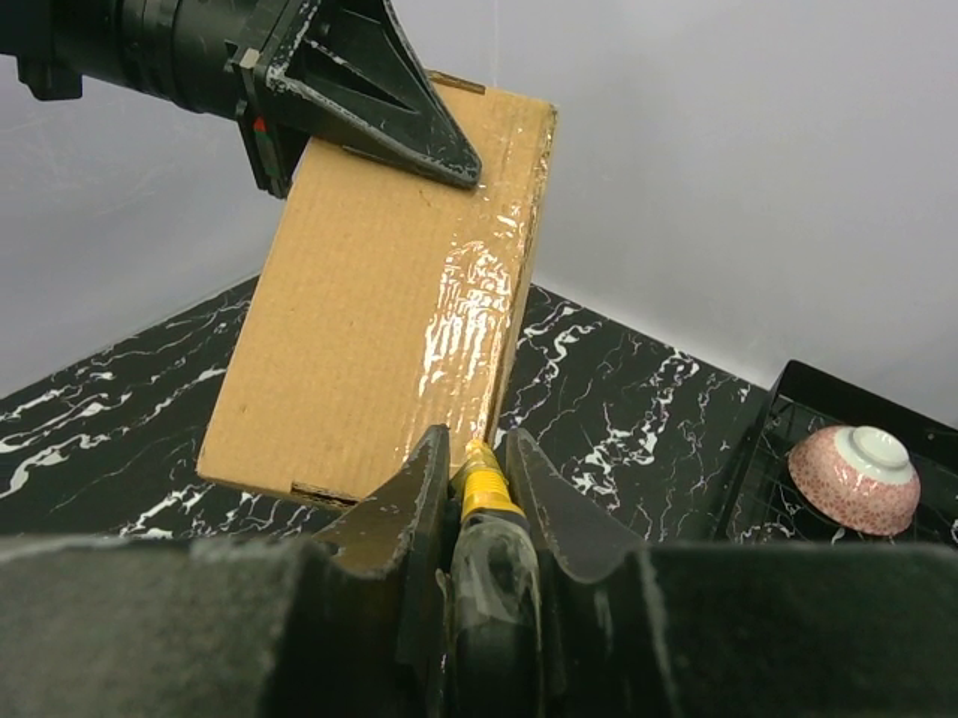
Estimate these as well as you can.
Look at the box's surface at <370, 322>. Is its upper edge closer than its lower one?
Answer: No.
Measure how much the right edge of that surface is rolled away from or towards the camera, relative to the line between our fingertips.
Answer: 8 degrees away.
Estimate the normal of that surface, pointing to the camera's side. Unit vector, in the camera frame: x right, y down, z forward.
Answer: [0.12, -0.28, -0.95]
